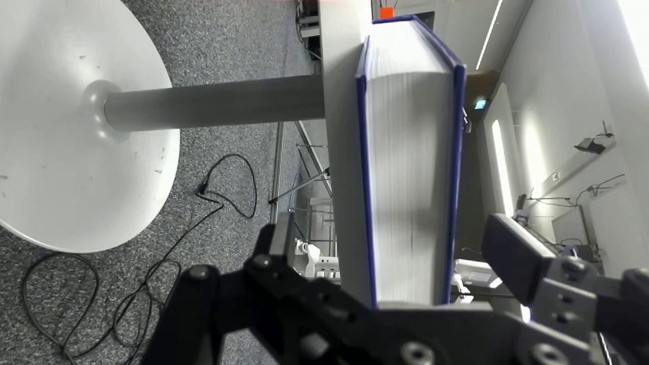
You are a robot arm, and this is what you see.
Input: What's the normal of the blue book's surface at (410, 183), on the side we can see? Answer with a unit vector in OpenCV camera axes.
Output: (-0.23, 0.47, -0.85)
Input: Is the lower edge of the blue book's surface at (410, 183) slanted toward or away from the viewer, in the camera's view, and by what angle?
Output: Away by 28 degrees.
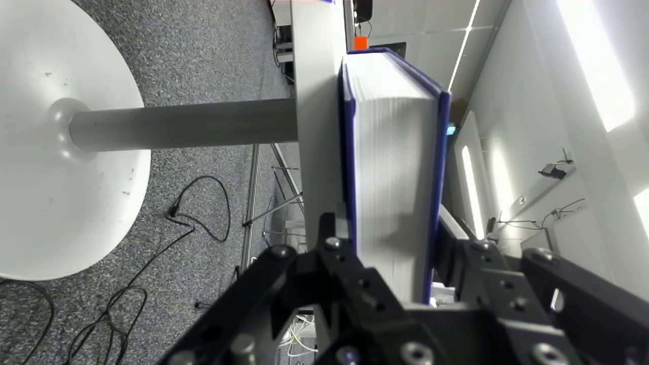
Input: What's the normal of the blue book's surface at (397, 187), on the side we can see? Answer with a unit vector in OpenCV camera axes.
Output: (-0.11, 0.36, -0.93)
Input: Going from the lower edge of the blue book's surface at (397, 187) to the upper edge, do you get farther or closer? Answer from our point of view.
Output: Closer.
